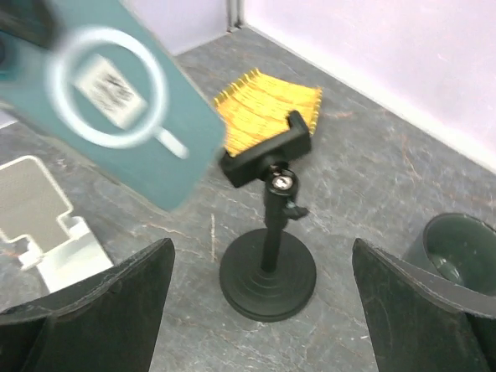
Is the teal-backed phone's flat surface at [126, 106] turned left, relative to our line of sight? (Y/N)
N

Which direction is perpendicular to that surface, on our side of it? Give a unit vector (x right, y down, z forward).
[0.68, 0.20, -0.70]

